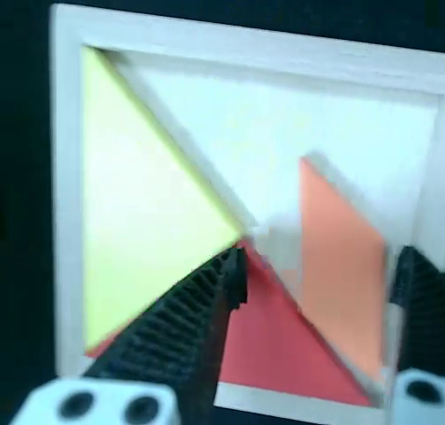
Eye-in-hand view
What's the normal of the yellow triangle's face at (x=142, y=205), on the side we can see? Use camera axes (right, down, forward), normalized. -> (-0.24, 0.29, -0.93)
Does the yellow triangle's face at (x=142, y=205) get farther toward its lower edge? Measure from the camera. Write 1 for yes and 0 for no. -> 1
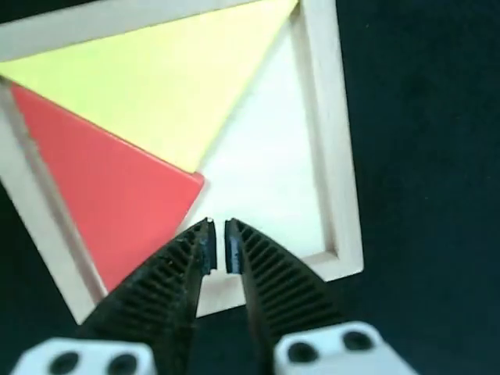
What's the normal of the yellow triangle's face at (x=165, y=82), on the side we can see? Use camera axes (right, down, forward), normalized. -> (0.15, 0.35, -0.92)
